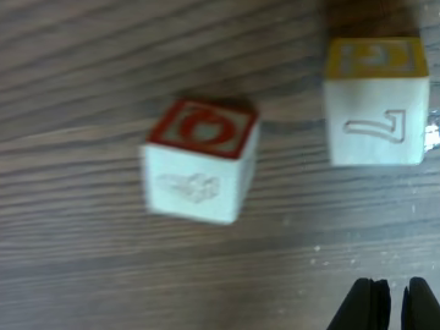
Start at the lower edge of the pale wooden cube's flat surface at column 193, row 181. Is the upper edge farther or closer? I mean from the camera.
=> Closer
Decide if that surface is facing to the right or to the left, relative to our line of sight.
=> To the left
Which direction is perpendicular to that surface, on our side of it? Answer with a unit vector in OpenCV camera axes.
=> (-0.28, 0.60, -0.75)
